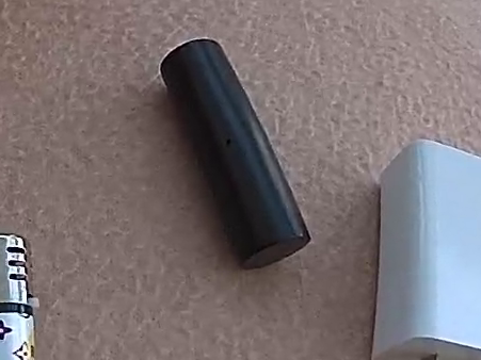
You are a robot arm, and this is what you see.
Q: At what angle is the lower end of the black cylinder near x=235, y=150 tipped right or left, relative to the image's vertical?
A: 22° right
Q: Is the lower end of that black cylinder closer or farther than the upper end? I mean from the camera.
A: Closer
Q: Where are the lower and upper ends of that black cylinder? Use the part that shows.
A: x=277, y=261 and x=187, y=42
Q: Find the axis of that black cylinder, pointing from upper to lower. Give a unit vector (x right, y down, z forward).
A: (0.35, 0.88, -0.33)
